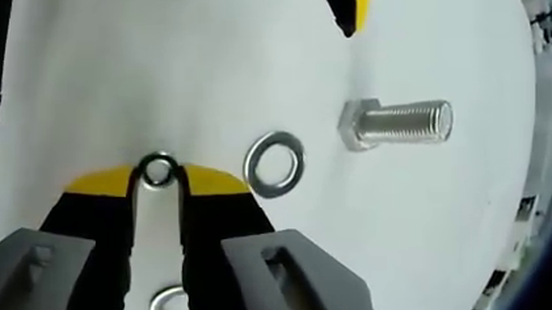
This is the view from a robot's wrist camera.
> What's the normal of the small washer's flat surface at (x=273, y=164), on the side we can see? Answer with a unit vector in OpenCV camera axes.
[0.45, 0.16, -0.88]
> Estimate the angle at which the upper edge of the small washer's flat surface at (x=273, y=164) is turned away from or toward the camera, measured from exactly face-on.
toward by 12 degrees
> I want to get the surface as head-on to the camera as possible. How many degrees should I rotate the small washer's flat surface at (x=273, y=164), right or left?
turn it left by 27 degrees
